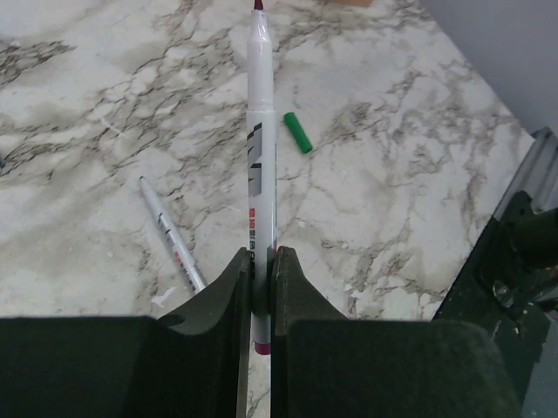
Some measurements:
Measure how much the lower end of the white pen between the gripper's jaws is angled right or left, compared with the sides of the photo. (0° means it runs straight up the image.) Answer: 0 degrees
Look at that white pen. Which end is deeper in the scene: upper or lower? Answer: Lower
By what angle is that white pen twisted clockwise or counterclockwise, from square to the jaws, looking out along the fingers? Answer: Clockwise by 1 degree
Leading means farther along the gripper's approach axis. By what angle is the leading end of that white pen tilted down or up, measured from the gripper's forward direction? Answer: Up by 55 degrees
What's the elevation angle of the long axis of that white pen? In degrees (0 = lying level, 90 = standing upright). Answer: 35 degrees
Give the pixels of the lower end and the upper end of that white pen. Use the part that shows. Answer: (x=263, y=354) and (x=260, y=0)
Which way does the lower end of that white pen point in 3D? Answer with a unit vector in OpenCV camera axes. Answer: x=0.00, y=0.97, z=0.25
